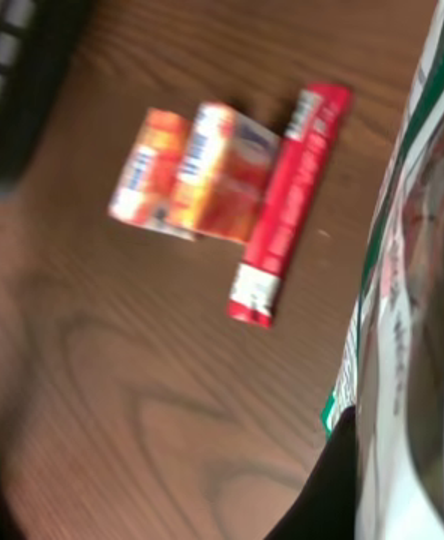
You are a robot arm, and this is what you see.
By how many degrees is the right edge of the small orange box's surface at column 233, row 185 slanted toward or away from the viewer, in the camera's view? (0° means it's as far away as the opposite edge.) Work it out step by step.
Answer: Normal (right, down, forward): [0.59, 0.27, -0.76]
Result: away by 37°
